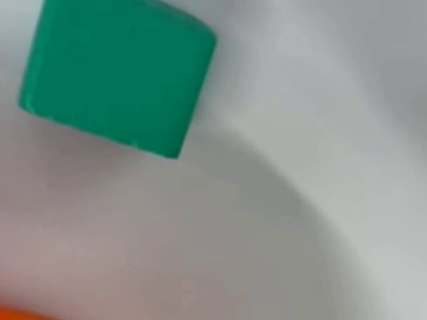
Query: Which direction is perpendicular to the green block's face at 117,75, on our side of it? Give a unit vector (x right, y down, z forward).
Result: x=0.12, y=0.19, z=-0.97
